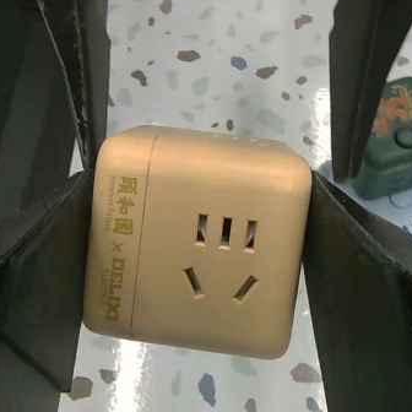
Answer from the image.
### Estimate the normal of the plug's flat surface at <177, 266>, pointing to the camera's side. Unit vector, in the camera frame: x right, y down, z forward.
x=-0.06, y=0.20, z=-0.98

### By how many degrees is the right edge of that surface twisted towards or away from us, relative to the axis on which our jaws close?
Towards by 4 degrees.

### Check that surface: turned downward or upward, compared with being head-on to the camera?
Down.

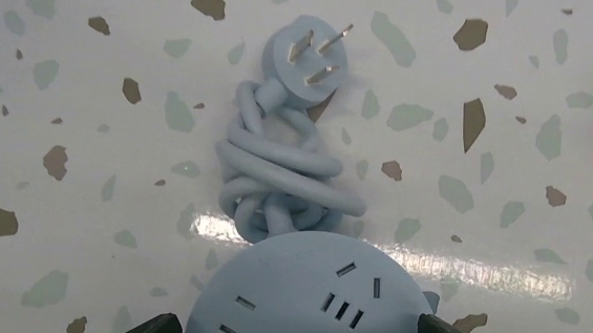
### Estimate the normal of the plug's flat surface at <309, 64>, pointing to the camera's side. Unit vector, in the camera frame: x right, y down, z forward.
x=0.42, y=-0.32, z=-0.85

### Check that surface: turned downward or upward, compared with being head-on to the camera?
Up.

